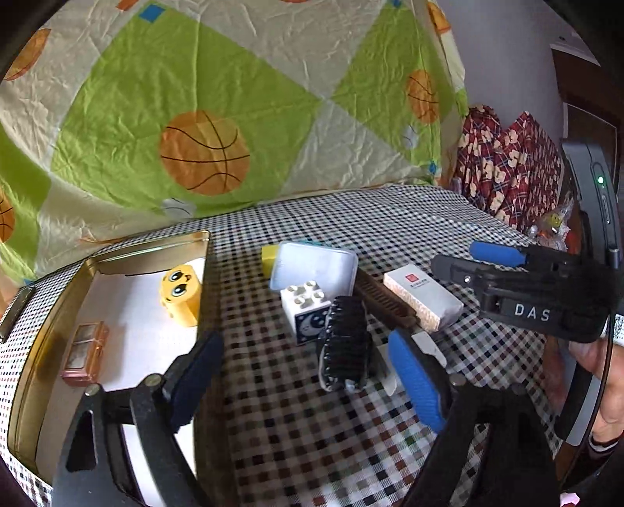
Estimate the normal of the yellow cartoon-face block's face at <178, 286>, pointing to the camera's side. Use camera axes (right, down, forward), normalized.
(-0.09, -0.82, -0.57)

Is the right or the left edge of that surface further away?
the left edge

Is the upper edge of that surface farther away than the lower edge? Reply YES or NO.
YES

